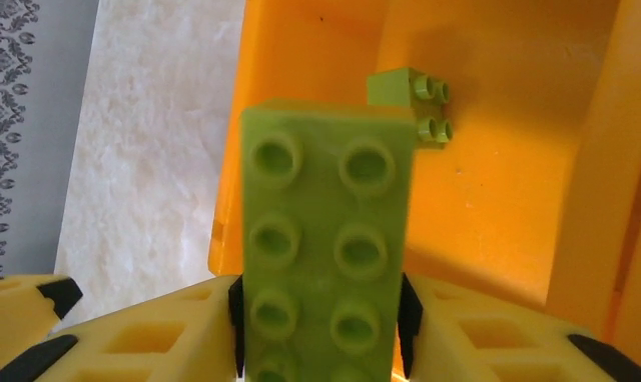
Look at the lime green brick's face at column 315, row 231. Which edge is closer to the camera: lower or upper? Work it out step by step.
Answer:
Normal (right, down, forward): (-0.11, 0.36, -0.93)
Result: upper
